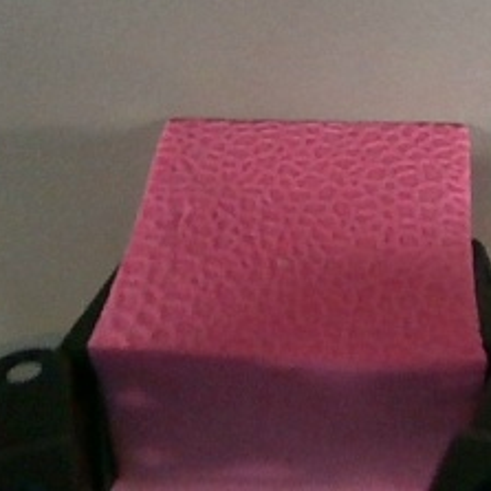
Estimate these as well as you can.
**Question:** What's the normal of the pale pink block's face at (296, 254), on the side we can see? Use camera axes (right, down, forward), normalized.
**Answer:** x=-0.09, y=-0.72, z=-0.69

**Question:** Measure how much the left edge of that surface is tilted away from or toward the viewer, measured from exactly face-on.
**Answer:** 4° away

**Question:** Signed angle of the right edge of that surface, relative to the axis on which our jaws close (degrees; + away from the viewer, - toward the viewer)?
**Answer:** 0

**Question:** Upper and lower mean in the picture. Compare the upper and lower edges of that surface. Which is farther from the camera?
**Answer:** upper

